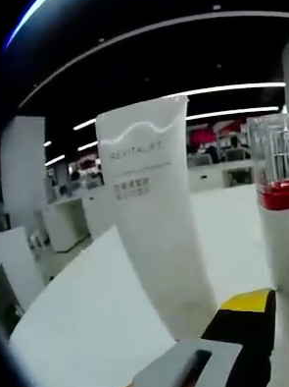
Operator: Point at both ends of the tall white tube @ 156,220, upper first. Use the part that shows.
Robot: 146,98 and 197,336
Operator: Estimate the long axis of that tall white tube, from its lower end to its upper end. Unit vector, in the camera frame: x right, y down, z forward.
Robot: (-0.17, -0.98, -0.08)
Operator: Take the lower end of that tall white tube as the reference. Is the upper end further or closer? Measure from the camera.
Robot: closer
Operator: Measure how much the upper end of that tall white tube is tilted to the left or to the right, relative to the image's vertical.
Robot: 12° to the left
